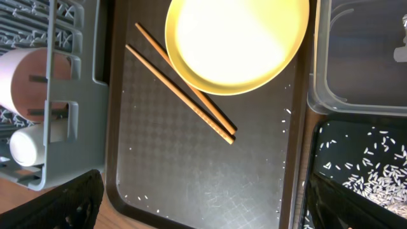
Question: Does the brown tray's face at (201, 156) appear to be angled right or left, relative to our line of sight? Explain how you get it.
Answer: Normal (right, down, forward): [-0.40, 0.02, -0.92]
Result: Left

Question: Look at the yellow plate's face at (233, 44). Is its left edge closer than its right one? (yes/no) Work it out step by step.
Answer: Normal (right, down, forward): [-0.39, 0.02, -0.92]
Result: No

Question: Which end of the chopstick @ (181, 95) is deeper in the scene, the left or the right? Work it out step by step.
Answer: Ends: right (232, 142); left (126, 45)
Axis, left to right (right, down, forward): [0.71, 0.65, -0.28]
Result: Left

